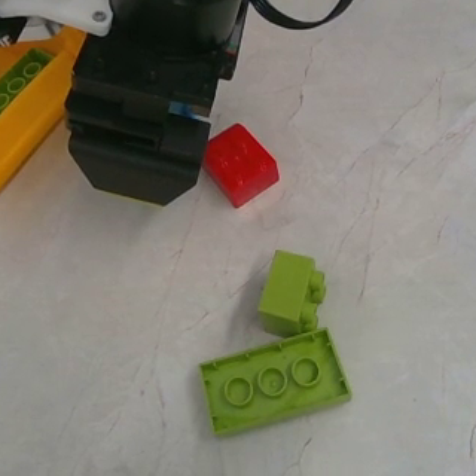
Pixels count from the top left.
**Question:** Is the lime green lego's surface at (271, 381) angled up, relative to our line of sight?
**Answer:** Yes.

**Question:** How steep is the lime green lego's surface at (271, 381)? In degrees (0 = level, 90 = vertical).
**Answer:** 1 deg.

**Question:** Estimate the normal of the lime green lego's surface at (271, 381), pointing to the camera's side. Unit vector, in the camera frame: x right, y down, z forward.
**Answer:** x=-0.16, y=-0.44, z=-0.89

